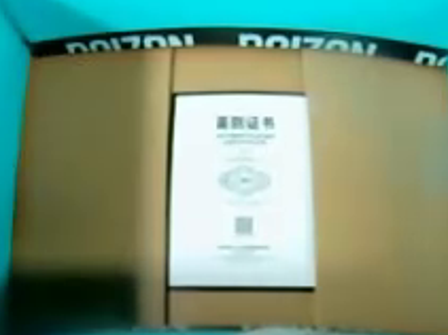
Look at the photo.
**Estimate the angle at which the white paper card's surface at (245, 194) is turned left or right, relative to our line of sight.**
0°

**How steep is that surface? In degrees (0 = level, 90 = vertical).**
1°

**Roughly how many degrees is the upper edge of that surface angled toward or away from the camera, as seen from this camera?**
15° away

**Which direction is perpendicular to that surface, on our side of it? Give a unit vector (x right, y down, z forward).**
[-0.05, -0.31, -0.95]

